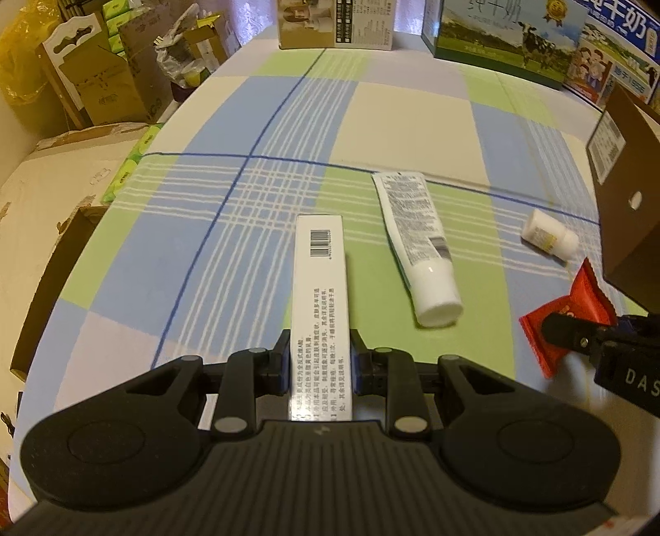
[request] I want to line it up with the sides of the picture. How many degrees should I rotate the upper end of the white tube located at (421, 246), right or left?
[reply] Turn it 16 deg right
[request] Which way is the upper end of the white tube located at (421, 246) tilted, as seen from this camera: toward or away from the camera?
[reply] Away
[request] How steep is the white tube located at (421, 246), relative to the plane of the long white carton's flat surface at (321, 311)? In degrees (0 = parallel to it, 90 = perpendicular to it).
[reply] 13 deg
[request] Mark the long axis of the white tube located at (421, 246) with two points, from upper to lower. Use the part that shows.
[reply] (395, 166) and (442, 327)
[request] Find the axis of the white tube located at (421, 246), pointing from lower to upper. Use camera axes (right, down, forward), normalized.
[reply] x=0.01, y=-0.72, z=0.69
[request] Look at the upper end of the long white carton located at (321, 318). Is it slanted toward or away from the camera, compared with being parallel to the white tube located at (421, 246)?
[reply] Toward
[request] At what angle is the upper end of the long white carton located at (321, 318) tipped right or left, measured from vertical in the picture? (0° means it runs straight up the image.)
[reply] 0 deg
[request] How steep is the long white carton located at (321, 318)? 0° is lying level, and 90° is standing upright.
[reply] 1 deg
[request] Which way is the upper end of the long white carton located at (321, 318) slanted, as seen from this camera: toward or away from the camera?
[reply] Away
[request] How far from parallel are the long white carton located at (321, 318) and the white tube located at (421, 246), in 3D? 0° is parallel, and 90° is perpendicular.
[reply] 13 deg
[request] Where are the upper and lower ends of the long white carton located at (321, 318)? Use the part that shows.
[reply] (322, 214) and (321, 421)
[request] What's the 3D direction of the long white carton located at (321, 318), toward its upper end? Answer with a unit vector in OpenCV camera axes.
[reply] x=-0.01, y=-0.86, z=0.51
